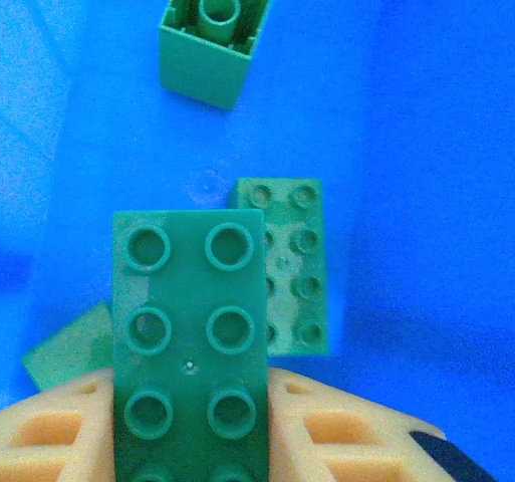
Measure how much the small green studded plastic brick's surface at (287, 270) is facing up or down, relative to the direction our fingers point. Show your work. Normal (right, down, forward): (0.23, -0.12, -0.96)
Fingers: (-0.16, -0.44, 0.89)
Result: 33 degrees up.
